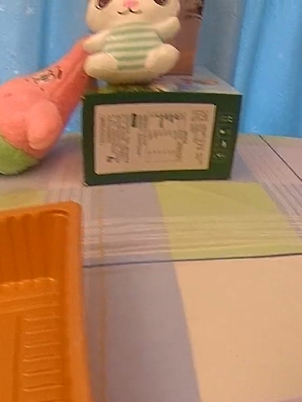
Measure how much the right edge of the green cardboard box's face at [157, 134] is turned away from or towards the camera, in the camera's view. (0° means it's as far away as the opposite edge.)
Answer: Away by 6 degrees.
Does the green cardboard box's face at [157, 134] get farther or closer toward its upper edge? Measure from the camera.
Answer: Closer.
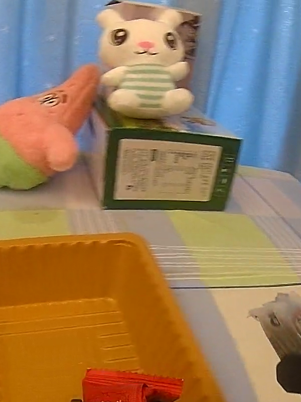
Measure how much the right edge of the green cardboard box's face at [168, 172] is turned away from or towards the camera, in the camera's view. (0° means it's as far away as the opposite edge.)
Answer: Away by 20 degrees.
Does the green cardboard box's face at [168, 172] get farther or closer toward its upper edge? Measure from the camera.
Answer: Closer.
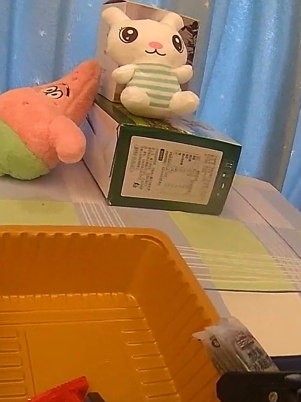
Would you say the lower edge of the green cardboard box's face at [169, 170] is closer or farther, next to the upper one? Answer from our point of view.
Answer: Farther.
